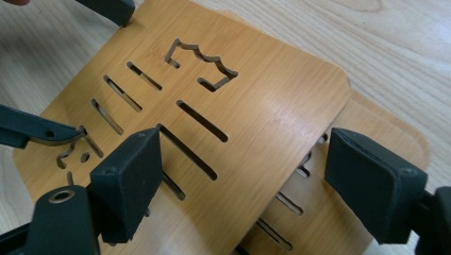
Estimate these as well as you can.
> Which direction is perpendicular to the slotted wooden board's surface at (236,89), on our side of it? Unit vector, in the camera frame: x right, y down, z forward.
(-0.23, -0.28, -0.93)
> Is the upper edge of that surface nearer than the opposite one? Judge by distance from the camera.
No
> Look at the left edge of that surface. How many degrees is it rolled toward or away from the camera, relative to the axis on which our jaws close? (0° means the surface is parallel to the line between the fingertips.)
14 degrees away
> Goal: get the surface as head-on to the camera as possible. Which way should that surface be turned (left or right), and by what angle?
Turn it 12 degrees right
